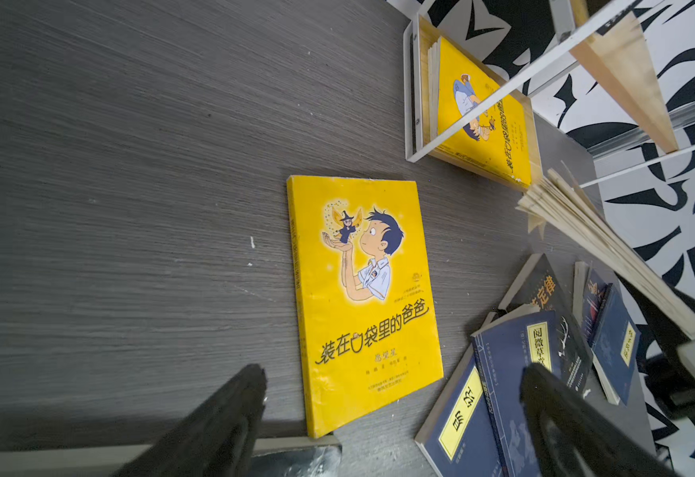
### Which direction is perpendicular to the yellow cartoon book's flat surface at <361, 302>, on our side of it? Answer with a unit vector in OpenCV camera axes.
[0.38, -0.18, -0.91]

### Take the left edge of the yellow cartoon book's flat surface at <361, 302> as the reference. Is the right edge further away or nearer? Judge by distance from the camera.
further away

